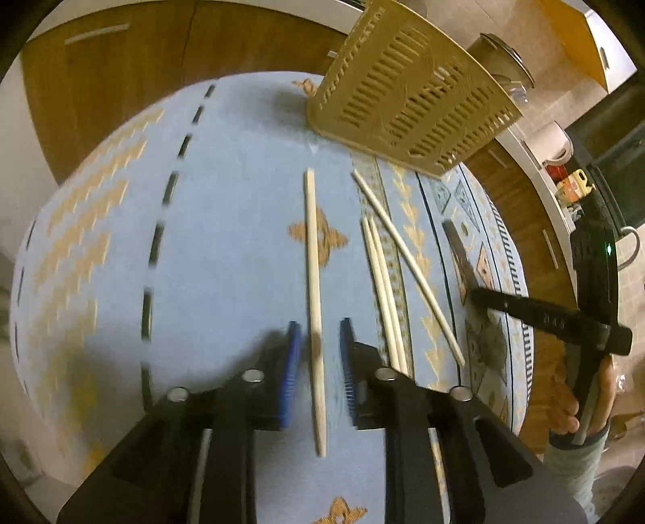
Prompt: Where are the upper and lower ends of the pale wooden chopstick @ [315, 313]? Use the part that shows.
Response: [309, 167] and [323, 457]

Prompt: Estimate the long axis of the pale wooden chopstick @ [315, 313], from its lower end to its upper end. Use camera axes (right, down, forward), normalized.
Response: (-0.05, -0.93, 0.37)

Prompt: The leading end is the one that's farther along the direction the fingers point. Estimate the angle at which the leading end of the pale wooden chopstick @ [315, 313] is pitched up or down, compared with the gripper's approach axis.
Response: Up by 54°.

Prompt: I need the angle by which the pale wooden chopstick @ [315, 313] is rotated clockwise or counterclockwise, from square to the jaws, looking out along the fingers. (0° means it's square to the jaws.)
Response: Counterclockwise by 4°.

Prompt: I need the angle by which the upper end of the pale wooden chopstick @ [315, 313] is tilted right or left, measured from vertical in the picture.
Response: Left by 3°.

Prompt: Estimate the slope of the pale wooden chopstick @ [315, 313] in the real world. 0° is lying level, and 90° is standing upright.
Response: 0°.

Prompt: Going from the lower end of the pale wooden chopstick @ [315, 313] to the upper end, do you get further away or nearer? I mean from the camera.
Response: Further away.

